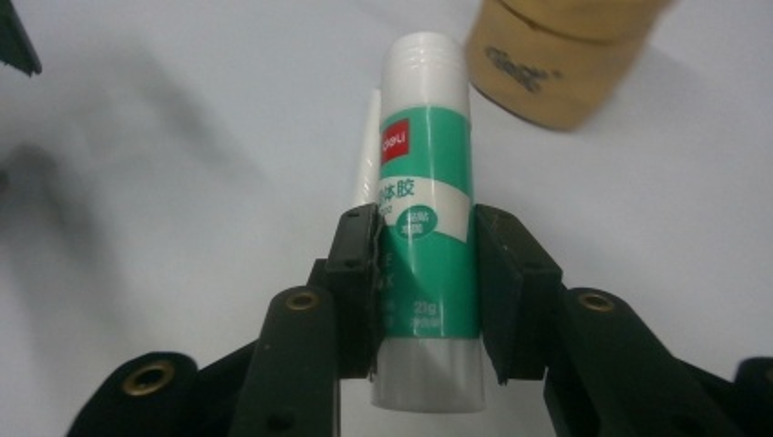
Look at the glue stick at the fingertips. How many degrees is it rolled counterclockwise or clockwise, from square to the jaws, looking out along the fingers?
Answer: 2 degrees clockwise
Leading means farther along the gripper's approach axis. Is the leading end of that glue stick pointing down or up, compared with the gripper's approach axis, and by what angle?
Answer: 53 degrees up
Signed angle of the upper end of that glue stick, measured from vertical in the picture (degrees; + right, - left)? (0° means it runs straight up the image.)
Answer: 0
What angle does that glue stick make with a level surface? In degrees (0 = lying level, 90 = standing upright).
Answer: 8 degrees
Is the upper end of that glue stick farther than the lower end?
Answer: yes
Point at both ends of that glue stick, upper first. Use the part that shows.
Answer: <425, 33> and <426, 412>
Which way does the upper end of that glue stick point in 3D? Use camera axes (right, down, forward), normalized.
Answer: [0.03, -0.95, 0.32]
